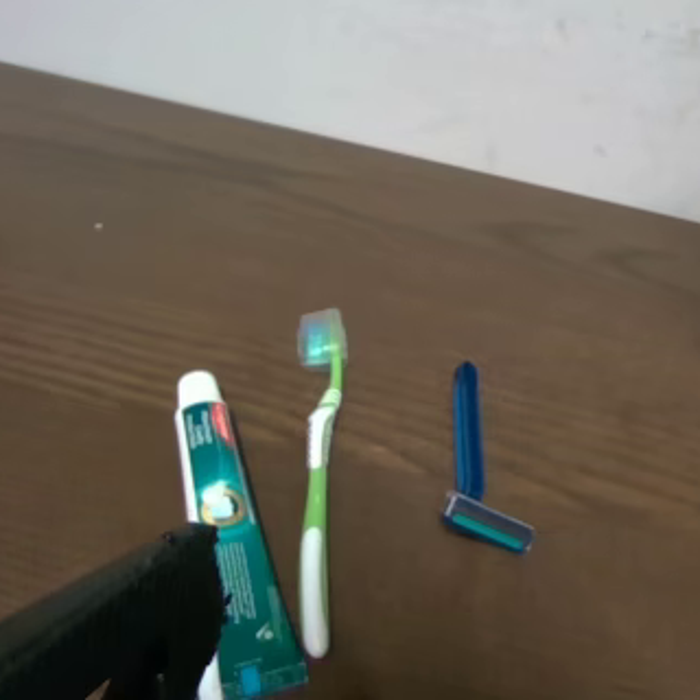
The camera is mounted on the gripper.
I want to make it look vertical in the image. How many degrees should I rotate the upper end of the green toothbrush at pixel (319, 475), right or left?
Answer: turn it 4 degrees left
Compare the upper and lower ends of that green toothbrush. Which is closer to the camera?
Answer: lower
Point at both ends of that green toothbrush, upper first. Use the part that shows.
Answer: (330, 309) and (307, 658)
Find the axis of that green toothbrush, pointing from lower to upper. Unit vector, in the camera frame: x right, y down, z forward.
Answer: [0.01, -0.62, 0.79]
